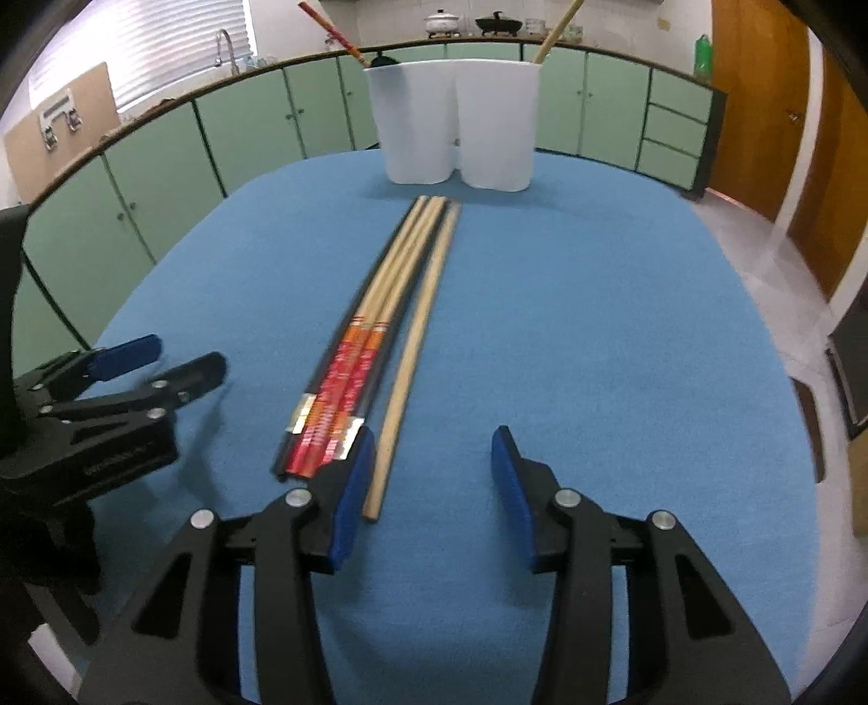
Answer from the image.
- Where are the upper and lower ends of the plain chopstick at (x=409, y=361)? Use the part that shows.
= (x=453, y=201) and (x=368, y=521)
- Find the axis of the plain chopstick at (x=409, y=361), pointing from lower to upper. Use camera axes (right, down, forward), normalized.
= x=0.17, y=-0.79, z=0.59
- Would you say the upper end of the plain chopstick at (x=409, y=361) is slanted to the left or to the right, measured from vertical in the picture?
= to the right
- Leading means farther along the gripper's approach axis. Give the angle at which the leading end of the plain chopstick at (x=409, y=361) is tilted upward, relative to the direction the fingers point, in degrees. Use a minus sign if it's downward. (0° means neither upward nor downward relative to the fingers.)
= 39
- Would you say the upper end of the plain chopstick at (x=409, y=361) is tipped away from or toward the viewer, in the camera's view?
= away from the viewer
